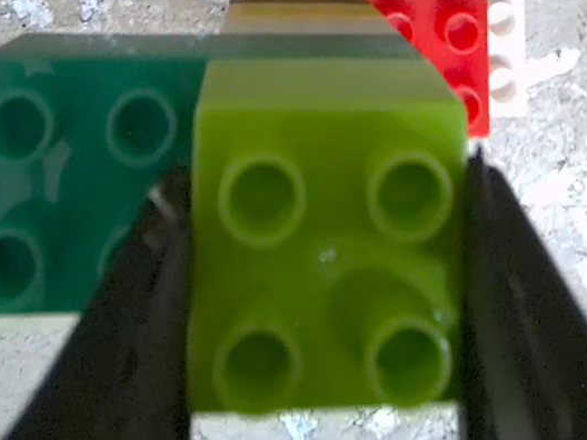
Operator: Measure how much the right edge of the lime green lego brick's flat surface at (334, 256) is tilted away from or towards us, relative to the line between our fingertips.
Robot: 3 deg away
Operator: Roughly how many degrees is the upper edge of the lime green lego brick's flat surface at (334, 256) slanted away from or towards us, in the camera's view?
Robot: 24 deg towards
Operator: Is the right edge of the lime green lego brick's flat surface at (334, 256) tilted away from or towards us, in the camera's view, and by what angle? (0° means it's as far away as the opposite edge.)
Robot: 3 deg away
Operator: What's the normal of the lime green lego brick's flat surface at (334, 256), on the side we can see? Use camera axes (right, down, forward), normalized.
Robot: (-0.01, 0.37, -0.93)
